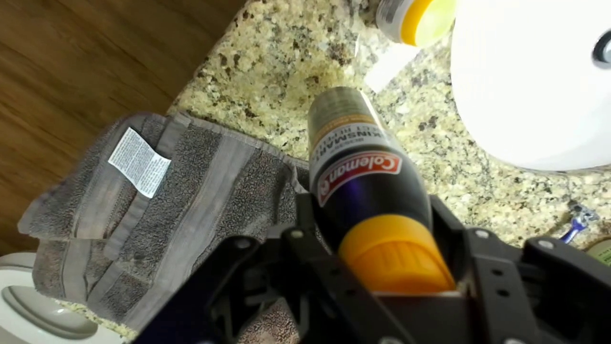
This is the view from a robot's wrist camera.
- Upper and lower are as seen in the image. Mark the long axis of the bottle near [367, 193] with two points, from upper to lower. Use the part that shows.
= [327, 90] and [409, 305]
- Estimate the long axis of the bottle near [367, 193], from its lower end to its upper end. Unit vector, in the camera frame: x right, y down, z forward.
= (-0.10, -0.58, 0.81)
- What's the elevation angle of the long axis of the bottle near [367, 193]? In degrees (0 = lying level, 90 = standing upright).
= 81°.
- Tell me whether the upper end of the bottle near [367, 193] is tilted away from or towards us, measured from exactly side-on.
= Away.
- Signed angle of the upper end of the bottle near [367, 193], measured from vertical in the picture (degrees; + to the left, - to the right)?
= 21
